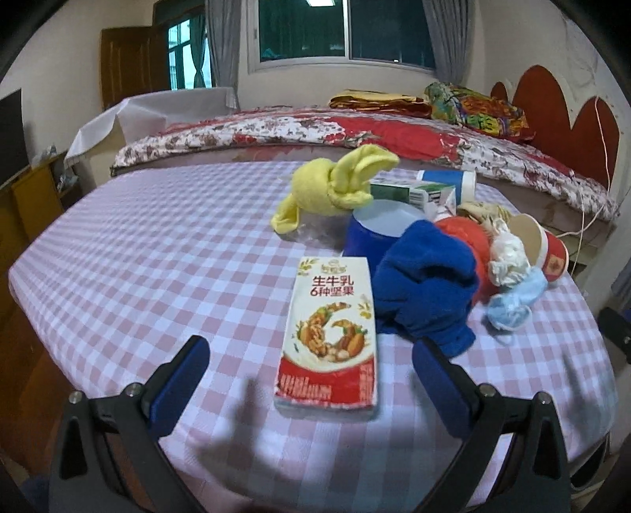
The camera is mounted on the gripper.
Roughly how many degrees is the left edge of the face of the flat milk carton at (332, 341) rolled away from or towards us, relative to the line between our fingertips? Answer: away by 7°
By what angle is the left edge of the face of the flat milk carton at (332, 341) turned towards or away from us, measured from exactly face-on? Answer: away by 3°
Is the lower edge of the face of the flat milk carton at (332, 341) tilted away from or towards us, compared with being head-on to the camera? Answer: towards
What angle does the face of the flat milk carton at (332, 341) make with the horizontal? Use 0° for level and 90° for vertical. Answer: 5°
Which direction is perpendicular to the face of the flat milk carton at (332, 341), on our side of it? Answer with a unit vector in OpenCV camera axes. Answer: x=-0.10, y=-0.78, z=-0.62
